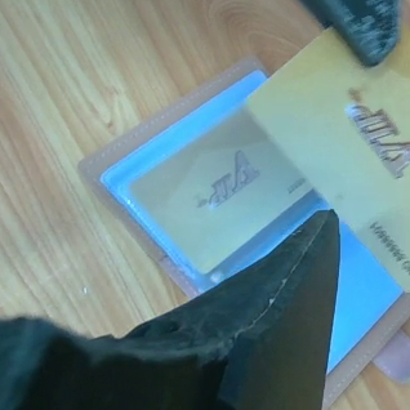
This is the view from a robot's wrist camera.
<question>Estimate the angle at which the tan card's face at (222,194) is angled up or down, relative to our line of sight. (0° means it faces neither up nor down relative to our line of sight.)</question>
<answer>17° up.</answer>
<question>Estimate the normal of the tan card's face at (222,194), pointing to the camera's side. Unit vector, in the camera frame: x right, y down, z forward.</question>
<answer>(0.03, -0.27, -0.96)</answer>
